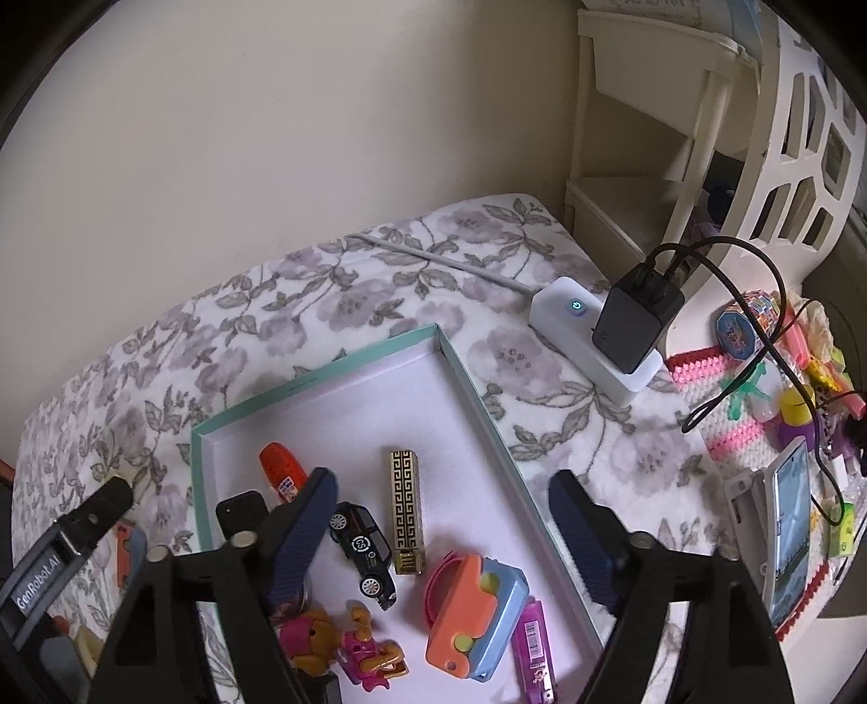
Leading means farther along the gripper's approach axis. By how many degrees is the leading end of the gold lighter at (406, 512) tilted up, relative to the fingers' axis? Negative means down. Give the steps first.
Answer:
Ends: upper (402, 449); lower (411, 574)
Axis, lower to upper (right, down, forward): x=-0.08, y=-0.82, z=0.57
Fingers: x=0.02, y=-0.17, z=0.99
Result: 46
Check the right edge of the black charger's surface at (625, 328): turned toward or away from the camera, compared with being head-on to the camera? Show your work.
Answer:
Normal (right, down, forward): x=-0.78, y=0.58, z=-0.23
Result: toward
